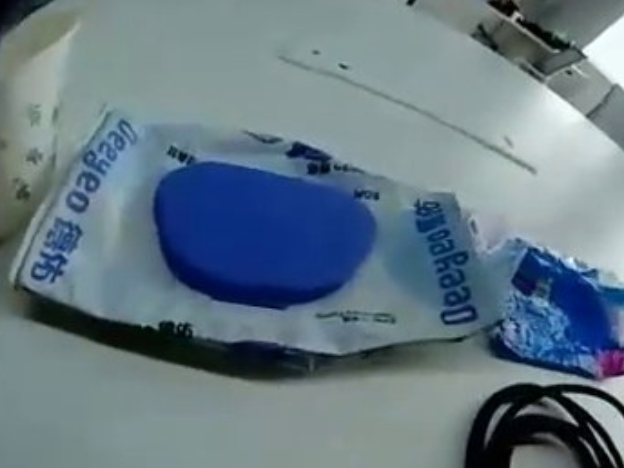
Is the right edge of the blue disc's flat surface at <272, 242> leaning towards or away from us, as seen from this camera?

away

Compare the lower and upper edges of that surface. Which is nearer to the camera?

lower

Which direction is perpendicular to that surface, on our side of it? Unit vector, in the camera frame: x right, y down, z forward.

(0.28, -0.66, -0.69)

